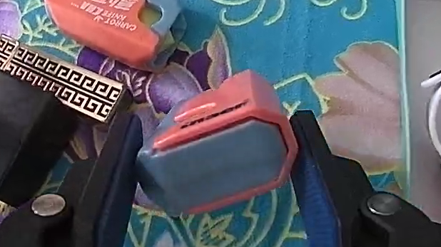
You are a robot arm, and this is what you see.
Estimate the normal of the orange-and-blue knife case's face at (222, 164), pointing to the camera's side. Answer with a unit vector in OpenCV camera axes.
(0.07, 0.45, -0.89)
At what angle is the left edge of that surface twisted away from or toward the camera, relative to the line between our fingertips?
3 degrees toward
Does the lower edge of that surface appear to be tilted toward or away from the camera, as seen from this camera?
away
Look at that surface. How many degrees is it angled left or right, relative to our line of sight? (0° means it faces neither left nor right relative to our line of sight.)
5 degrees right
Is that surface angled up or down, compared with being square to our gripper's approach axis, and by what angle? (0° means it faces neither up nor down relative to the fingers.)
3 degrees up
